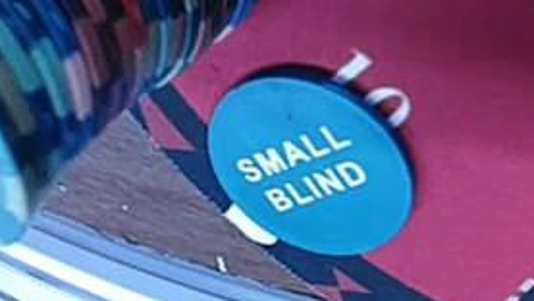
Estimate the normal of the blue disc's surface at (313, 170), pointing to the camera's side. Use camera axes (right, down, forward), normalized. [-0.42, 0.56, -0.72]
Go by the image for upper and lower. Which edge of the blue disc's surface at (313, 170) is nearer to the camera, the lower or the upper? the upper edge
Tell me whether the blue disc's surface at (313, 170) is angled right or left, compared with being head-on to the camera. left
